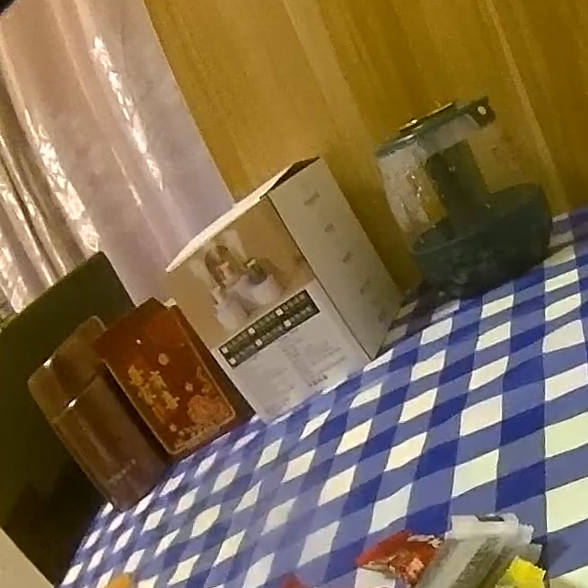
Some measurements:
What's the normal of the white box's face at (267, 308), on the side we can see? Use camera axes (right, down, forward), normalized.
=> x=-0.34, y=0.39, z=-0.86
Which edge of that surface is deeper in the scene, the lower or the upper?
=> the lower edge
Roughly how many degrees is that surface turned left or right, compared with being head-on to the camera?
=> left by 24 degrees
